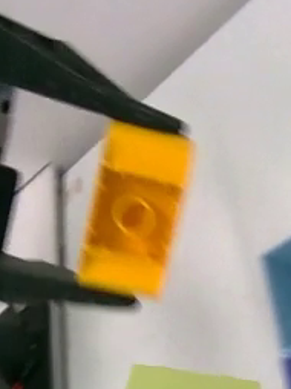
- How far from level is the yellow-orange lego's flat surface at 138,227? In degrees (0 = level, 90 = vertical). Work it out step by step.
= Normal (right, down, forward): x=0.06, y=0.07, z=-1.00
Up: x=-0.71, y=-0.49, z=-0.50
Result: 65°
